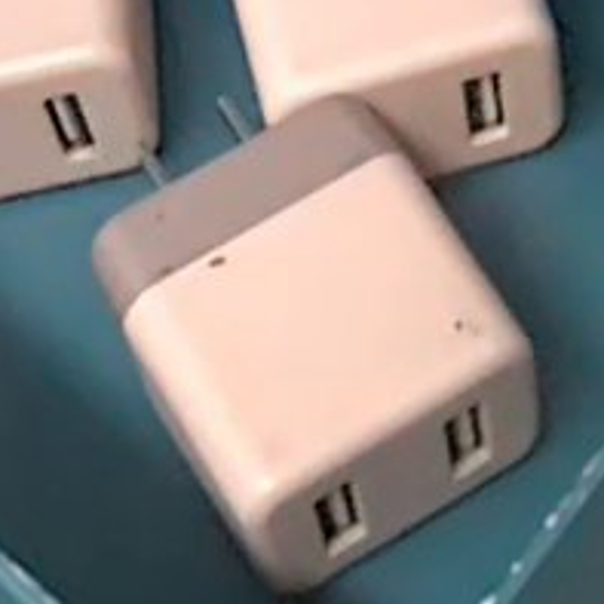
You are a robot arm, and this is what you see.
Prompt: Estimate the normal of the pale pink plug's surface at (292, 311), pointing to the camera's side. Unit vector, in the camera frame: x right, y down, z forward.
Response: [-0.15, -0.51, -0.85]

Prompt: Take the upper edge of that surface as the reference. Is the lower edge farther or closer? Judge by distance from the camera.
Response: Closer

